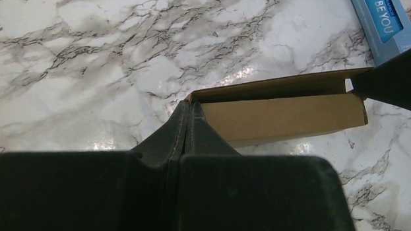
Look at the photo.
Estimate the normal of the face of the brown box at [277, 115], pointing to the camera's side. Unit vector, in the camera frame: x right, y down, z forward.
(0.27, 0.13, -0.95)
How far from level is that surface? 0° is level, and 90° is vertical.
17°
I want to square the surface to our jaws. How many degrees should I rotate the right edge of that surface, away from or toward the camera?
turn it toward the camera by 15°
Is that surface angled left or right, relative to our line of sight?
right
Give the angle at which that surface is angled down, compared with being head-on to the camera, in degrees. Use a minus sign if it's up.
8
